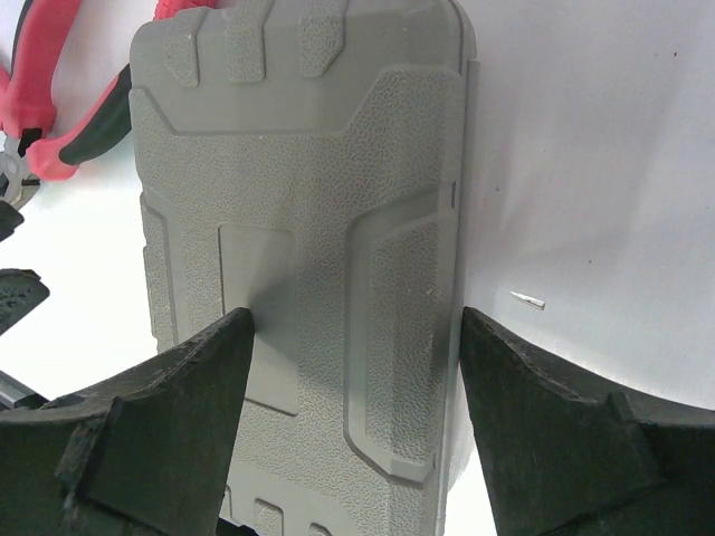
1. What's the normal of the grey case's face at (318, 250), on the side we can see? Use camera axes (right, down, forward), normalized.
(-0.43, 0.21, -0.88)
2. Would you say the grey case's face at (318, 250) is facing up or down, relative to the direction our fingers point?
Up
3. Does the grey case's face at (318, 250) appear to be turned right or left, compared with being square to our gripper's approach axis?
Left
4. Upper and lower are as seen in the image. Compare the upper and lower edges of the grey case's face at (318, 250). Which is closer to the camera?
The upper edge
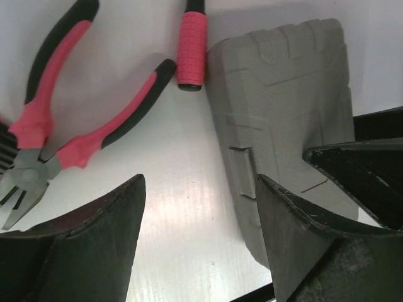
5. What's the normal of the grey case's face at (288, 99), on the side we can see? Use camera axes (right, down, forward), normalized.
(0.35, 0.16, -0.92)
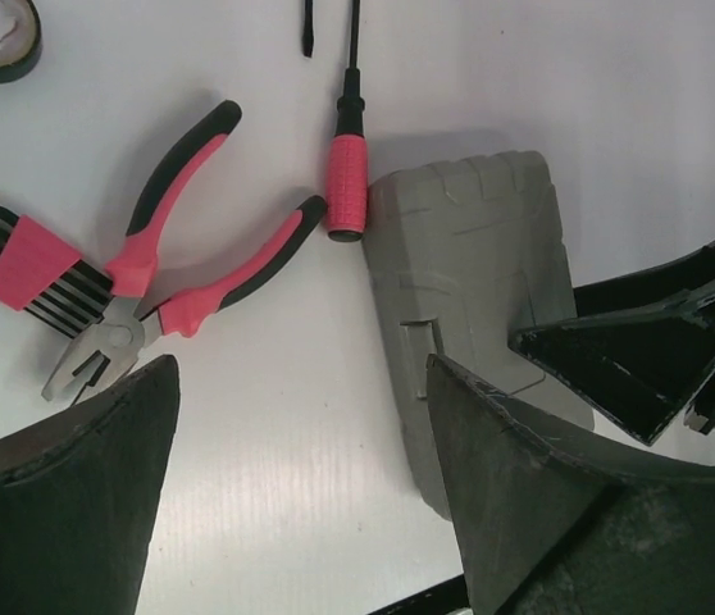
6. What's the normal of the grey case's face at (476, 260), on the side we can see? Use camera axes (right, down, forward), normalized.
(0.51, -0.01, -0.86)
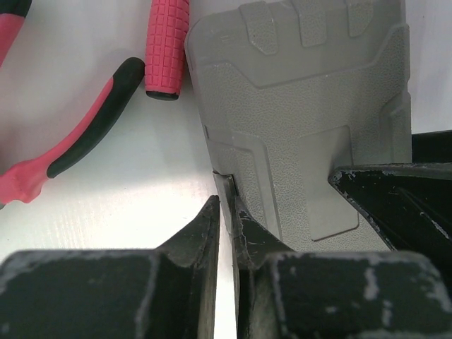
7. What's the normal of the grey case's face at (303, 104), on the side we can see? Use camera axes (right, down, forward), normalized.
(0.16, 0.23, -0.96)
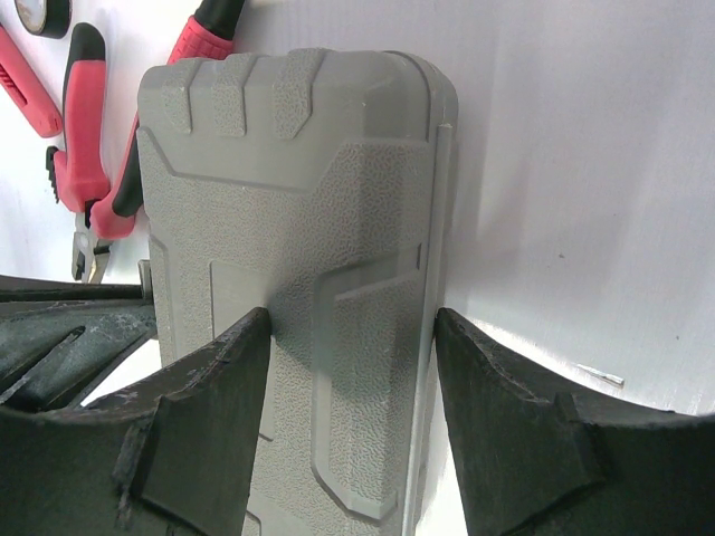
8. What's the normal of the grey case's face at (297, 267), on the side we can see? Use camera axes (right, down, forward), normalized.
(-0.56, 0.23, -0.80)
